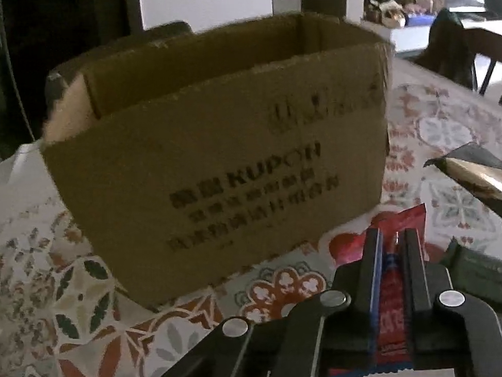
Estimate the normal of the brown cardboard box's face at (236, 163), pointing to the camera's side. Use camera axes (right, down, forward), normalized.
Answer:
x=0.32, y=0.59, z=-0.74
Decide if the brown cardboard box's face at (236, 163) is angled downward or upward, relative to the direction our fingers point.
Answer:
Downward
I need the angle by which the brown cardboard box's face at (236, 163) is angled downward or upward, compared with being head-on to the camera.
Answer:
Downward by 34 degrees
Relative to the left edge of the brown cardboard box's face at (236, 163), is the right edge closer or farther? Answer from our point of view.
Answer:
Farther
